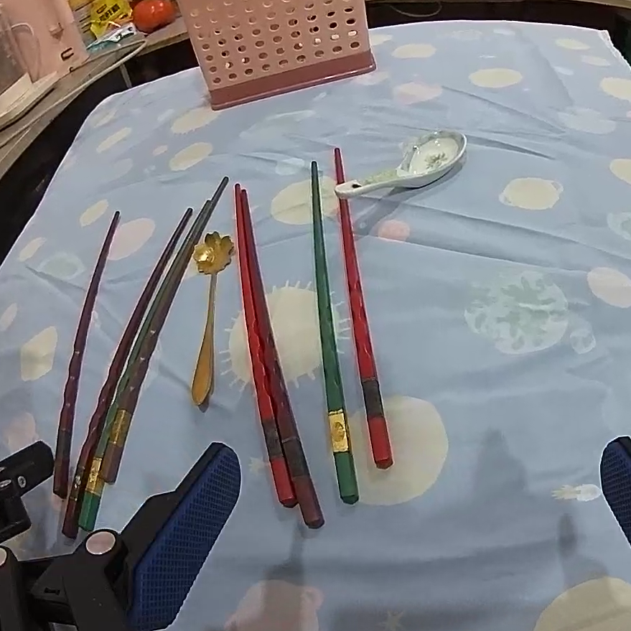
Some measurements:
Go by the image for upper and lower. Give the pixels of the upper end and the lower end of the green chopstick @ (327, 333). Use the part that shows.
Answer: (314, 161) and (349, 503)
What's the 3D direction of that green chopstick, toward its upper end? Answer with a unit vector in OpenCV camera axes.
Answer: x=-0.06, y=-0.76, z=0.65
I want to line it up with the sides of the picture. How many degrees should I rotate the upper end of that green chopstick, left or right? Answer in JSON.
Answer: {"turn": "right", "degrees": 6}
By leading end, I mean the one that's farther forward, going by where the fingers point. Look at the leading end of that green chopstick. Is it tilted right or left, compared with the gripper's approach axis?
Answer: Left
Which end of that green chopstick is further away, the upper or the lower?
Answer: The upper end
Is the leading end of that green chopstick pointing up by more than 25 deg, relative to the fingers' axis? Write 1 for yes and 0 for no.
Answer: 1
